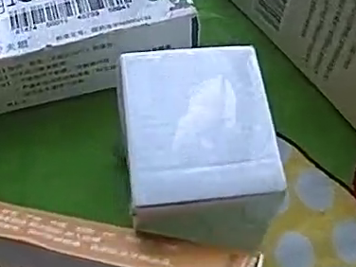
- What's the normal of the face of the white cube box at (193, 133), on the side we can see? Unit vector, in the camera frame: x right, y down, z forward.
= [0.02, -0.48, -0.88]
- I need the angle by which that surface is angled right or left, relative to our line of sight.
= right by 3 degrees
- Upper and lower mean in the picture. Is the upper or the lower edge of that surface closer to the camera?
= lower
